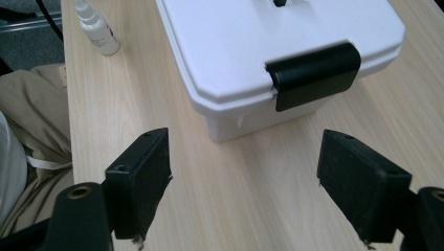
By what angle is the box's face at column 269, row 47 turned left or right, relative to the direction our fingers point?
Right by 2°
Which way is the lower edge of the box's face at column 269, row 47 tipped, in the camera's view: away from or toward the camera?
Toward
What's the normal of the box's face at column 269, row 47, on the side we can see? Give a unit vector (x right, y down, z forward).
x=0.04, y=-0.34, z=-0.94
